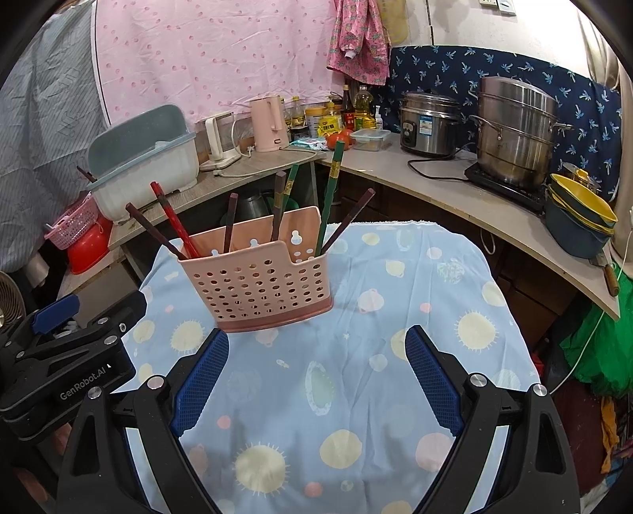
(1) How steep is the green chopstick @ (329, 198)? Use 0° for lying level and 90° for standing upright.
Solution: 74 degrees
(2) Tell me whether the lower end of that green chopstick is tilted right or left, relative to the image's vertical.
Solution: left
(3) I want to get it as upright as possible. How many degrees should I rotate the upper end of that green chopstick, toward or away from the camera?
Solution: turn it 1 degree away from the camera
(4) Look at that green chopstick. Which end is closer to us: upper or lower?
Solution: the upper end
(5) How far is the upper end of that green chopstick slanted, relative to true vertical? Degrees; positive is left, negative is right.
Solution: -16
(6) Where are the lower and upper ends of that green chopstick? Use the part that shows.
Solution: (317, 256) and (341, 140)
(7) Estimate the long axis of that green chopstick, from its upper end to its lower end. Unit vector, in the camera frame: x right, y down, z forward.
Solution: x=-0.15, y=0.75, z=0.65
